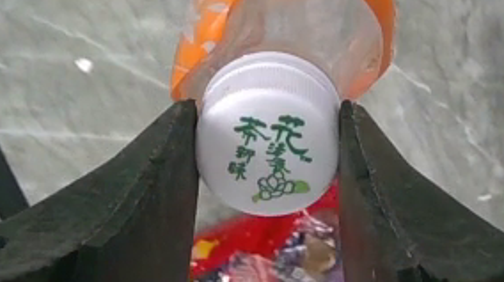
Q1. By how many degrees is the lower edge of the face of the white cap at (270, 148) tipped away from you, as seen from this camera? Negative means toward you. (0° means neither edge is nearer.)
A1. 28

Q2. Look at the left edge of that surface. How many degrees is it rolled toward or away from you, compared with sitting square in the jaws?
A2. toward me by 2°

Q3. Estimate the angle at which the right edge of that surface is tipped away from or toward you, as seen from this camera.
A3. 0°

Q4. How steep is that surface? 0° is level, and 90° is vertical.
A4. 3°

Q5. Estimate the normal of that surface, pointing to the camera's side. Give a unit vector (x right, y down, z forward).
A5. (-0.03, 0.45, -0.89)

